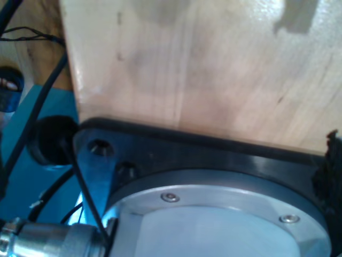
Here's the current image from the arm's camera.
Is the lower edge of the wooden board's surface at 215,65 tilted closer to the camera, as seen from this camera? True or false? False.
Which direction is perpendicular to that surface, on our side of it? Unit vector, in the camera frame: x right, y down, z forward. (-0.13, 0.73, -0.68)
